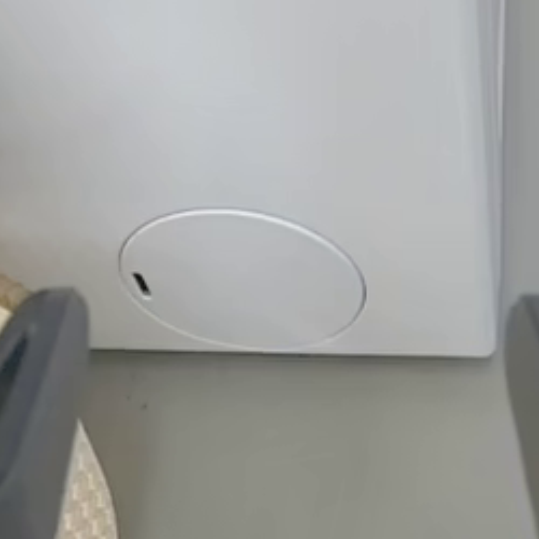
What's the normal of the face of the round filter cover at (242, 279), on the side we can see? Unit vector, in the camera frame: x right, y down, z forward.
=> [-0.13, 0.82, -0.56]
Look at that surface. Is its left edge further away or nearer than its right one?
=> Further away.
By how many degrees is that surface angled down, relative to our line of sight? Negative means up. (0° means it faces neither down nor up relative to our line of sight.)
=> 56
